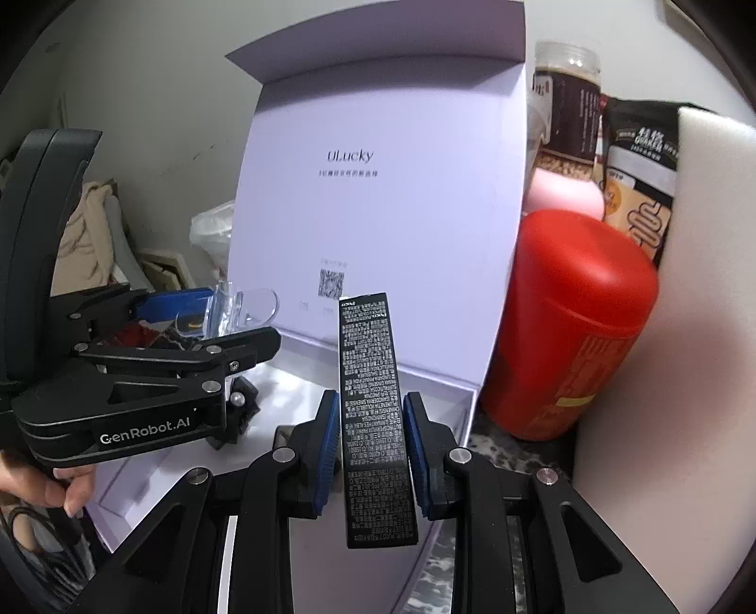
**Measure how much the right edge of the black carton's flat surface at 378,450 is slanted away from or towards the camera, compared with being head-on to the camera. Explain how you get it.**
Normal (right, down, forward): x=-0.14, y=-0.66, z=-0.74
Result: Towards by 8 degrees

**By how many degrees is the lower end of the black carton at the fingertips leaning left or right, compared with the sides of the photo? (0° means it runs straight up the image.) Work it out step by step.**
Ends: lower 381,548; upper 363,294
Result: Right by 4 degrees

